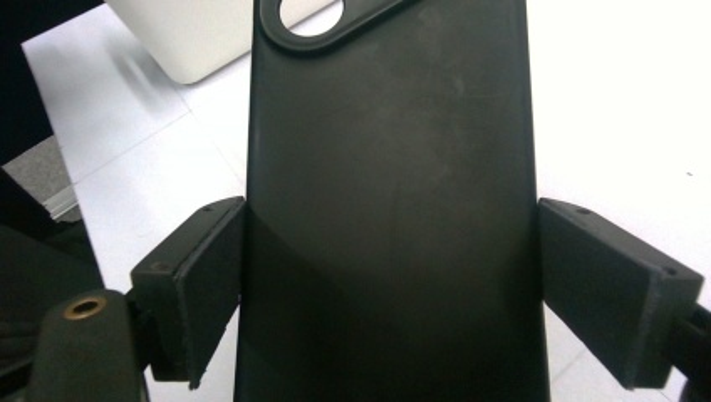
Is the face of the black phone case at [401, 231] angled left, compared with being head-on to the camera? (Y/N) N
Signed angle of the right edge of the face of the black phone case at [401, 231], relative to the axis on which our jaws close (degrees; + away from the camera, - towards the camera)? 6
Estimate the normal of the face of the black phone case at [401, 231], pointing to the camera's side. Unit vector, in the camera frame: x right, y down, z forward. x=0.11, y=-0.03, z=-0.99
